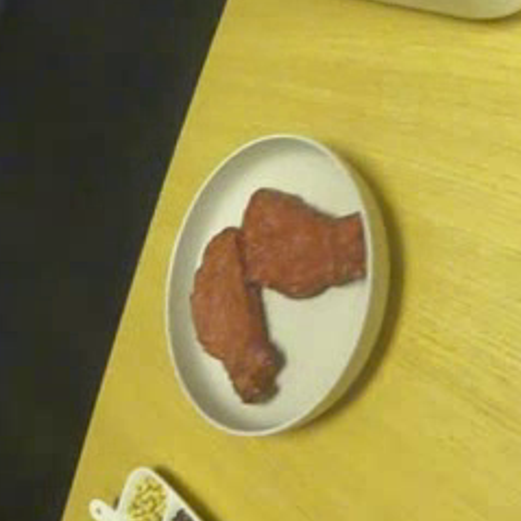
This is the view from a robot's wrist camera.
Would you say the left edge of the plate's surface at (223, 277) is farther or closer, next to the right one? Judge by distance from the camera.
farther

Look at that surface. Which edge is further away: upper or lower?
the upper edge

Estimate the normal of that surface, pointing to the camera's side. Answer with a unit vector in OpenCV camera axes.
x=-0.71, y=-0.12, z=-0.69

